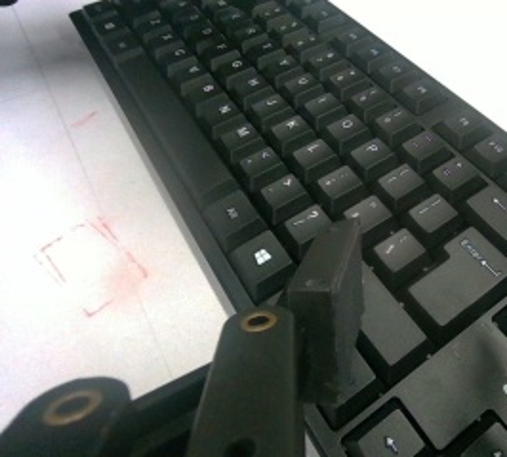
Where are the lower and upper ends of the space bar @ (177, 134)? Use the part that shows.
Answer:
(218, 199) and (129, 59)
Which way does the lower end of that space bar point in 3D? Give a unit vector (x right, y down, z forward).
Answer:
(0.41, 0.65, -0.64)
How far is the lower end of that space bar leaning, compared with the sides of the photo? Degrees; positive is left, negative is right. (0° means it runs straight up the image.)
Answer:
-32
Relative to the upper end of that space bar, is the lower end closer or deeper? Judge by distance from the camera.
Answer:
closer
